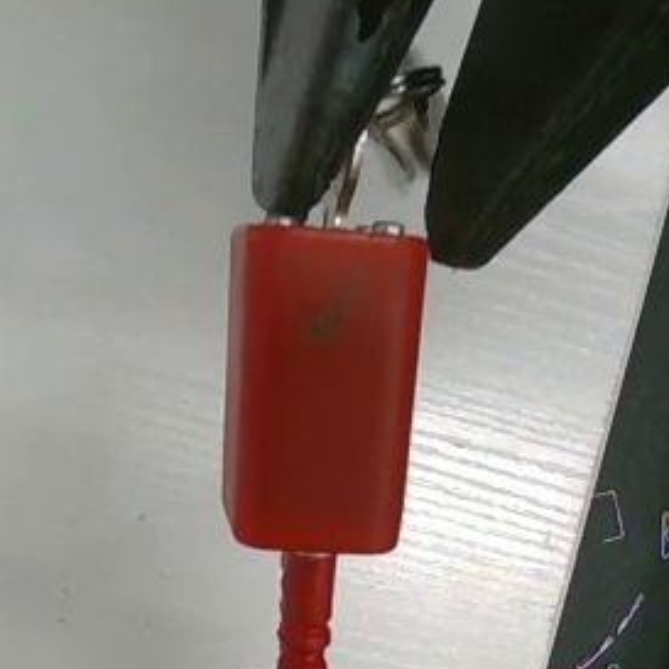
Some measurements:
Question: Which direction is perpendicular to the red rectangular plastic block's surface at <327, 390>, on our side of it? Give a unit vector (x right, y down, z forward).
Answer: (0.12, 0.07, -0.99)

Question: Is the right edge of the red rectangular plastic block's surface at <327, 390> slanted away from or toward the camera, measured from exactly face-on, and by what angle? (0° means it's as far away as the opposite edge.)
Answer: away from the camera by 6°

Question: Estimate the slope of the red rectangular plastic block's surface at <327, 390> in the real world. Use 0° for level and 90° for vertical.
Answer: 14°

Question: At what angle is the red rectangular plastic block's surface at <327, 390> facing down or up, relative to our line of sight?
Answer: down by 7°

